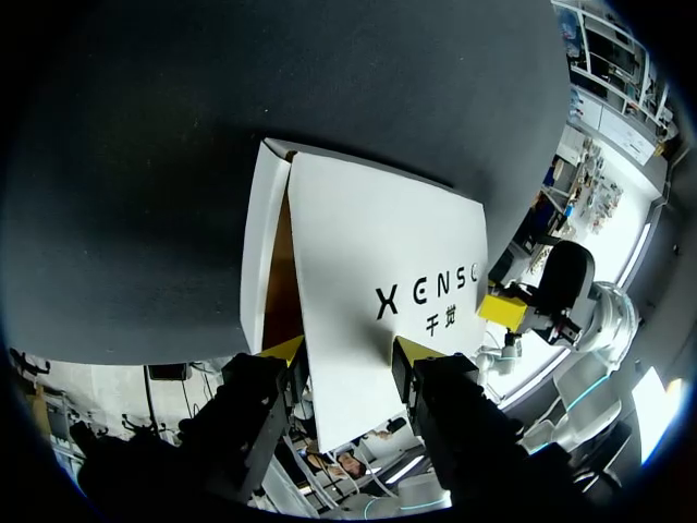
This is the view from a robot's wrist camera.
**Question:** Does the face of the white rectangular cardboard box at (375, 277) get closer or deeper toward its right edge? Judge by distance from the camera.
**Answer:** deeper

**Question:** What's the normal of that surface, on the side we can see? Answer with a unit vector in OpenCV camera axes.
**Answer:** [0.62, 0.07, -0.78]

